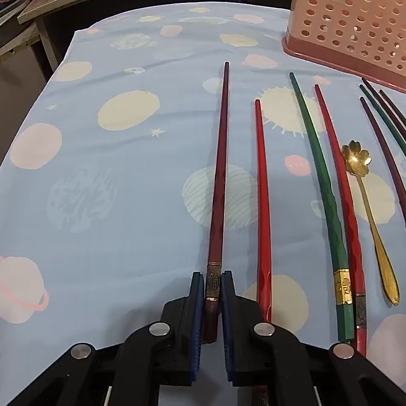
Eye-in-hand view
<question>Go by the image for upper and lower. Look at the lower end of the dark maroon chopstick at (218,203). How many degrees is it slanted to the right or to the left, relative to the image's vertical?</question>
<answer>4 degrees to the left</answer>
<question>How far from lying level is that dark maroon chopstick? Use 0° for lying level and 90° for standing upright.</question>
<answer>1 degree</answer>
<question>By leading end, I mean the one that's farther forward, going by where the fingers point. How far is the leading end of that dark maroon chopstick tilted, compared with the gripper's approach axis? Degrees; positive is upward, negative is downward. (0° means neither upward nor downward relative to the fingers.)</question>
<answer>45</answer>
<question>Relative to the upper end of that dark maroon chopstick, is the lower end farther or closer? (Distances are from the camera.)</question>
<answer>closer</answer>
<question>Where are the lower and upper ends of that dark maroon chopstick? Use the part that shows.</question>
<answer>(209,344) and (226,62)</answer>
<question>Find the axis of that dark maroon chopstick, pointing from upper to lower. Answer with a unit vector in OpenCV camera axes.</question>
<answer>[-0.08, 0.84, -0.53]</answer>
